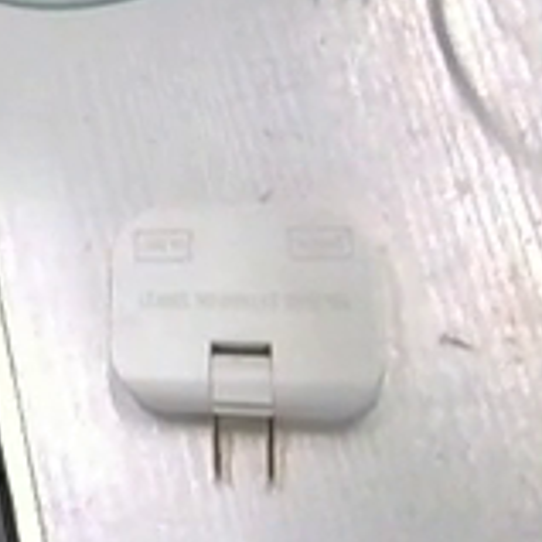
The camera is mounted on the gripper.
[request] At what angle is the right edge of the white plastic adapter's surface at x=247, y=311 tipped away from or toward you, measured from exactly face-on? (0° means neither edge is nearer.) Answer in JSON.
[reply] {"direction": "toward", "degrees": 4}
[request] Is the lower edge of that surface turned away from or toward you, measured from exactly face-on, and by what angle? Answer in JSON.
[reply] {"direction": "toward", "degrees": 16}
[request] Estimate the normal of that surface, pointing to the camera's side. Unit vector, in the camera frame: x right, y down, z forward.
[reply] [-0.06, -0.30, -0.95]
